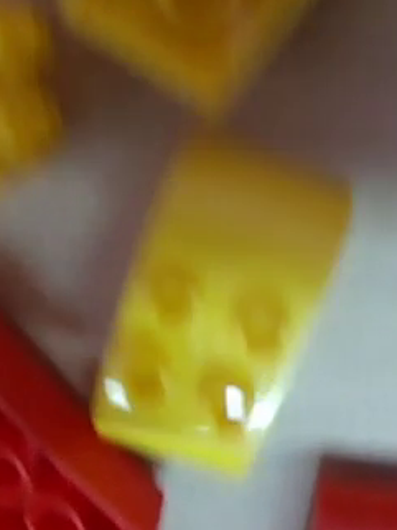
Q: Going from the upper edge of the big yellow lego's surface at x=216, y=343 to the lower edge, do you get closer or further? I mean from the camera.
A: Further.
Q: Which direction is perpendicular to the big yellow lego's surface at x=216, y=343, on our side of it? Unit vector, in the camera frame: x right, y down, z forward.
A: [-0.12, 0.25, -0.96]
